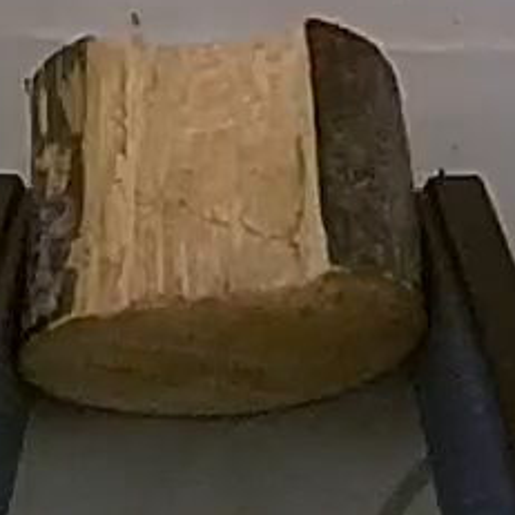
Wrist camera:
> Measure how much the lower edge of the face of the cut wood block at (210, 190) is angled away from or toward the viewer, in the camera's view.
26 degrees toward
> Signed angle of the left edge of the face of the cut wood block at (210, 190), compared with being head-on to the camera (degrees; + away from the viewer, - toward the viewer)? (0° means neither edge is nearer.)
5
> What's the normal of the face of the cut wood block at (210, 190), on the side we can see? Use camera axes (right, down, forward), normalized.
x=-0.05, y=-0.40, z=-0.92
